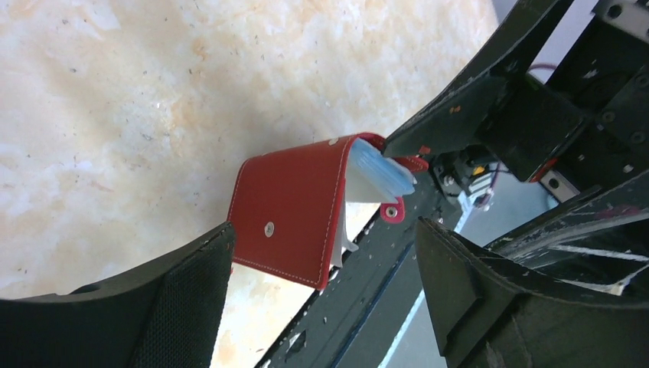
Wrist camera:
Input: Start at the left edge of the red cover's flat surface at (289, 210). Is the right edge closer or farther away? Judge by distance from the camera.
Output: Closer
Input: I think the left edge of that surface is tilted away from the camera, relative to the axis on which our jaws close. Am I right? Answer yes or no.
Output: Yes
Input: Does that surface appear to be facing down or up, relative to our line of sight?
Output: Up
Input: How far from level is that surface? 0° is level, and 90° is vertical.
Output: 85 degrees
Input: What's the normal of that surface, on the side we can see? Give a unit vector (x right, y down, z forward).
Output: (-0.68, -0.28, -0.68)
